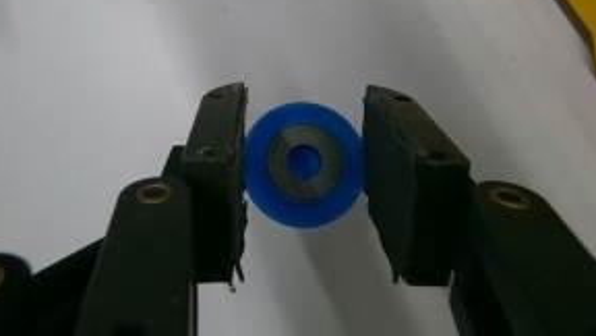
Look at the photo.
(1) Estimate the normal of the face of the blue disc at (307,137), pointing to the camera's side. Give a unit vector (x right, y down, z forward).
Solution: (0.07, -0.08, -0.99)
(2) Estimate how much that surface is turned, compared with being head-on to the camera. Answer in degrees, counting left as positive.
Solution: -5
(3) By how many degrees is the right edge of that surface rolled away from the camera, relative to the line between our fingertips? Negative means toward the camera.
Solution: -1
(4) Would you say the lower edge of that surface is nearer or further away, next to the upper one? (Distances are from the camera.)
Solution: Nearer.
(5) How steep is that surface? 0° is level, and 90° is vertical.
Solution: 6°.
